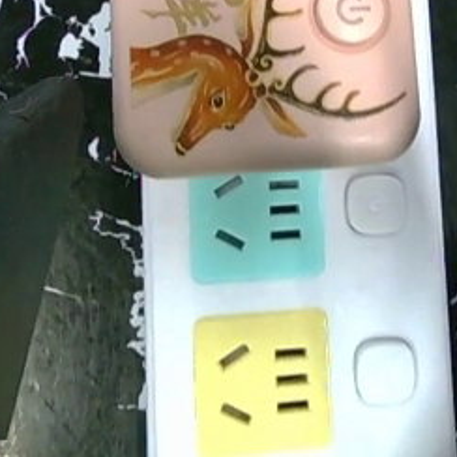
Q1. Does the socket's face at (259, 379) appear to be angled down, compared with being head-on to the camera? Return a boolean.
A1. True

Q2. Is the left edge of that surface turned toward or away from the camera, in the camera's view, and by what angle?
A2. Toward by 6 deg

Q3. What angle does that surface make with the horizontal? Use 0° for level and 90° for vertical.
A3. 0 deg

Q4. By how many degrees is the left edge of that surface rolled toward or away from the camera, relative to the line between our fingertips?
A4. Toward by 7 deg

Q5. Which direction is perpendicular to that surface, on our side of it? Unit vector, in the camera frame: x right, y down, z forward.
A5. [0.05, 0.15, -0.99]

